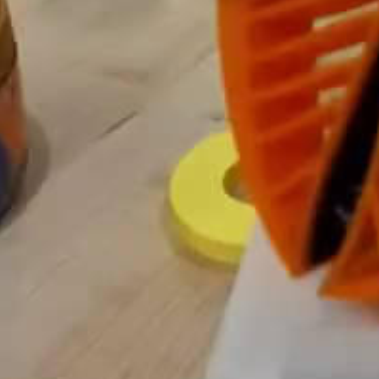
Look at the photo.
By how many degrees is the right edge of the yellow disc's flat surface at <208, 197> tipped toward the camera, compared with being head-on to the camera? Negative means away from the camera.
7
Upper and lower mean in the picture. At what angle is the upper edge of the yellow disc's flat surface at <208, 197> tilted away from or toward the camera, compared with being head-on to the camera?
44 degrees away
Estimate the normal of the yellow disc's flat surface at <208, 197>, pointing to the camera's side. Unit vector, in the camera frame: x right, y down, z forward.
x=-0.11, y=-0.71, z=-0.70
